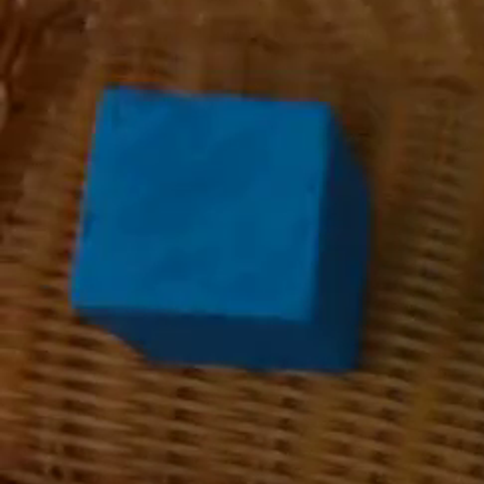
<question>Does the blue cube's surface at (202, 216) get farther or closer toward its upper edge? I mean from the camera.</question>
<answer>Farther.</answer>
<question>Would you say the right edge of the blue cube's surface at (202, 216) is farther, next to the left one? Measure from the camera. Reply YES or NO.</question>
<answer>NO</answer>
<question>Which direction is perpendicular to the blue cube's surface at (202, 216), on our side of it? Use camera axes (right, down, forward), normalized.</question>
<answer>x=-0.27, y=-0.33, z=-0.90</answer>
